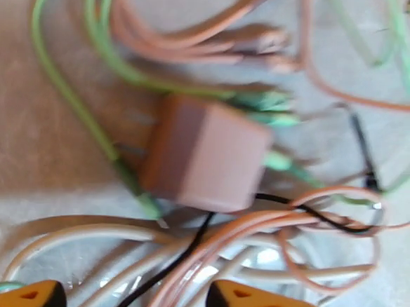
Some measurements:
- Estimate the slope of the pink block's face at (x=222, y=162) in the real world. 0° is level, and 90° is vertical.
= 5 degrees
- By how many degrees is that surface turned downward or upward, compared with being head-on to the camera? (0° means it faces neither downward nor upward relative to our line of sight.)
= downward by 13 degrees
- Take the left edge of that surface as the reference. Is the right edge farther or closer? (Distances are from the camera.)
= farther
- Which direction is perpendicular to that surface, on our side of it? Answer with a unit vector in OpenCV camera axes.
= x=0.41, y=0.17, z=-0.90
